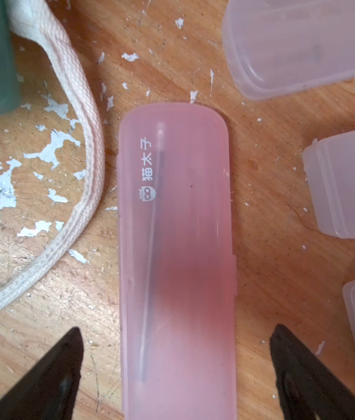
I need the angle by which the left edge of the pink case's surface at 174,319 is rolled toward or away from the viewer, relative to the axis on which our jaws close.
11° toward
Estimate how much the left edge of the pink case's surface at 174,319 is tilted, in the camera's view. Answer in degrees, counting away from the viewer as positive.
-10
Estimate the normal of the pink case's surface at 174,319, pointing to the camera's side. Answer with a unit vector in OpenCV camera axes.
(0.17, -0.01, -0.99)
